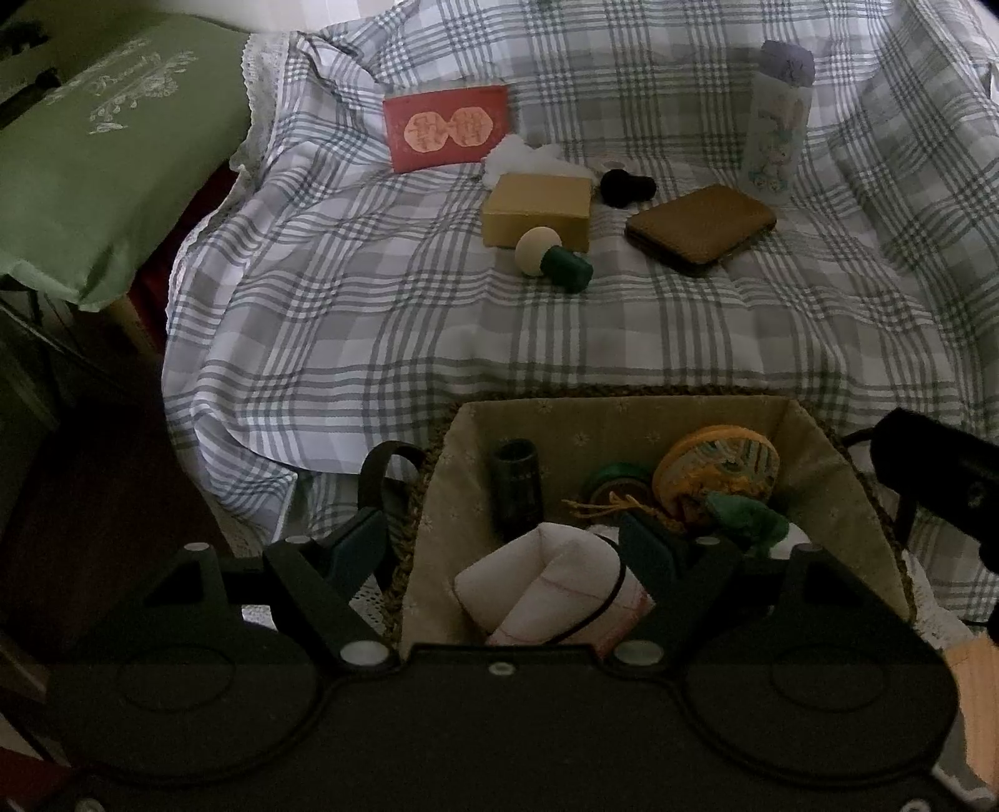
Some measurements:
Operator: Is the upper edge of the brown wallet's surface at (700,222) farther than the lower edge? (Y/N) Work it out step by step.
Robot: Normal (right, down, forward): x=-0.08, y=-0.59, z=-0.80
Result: Y
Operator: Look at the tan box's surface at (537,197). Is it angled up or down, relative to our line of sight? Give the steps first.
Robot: Normal (right, down, forward): x=-0.05, y=-0.62, z=-0.78
Result: Up
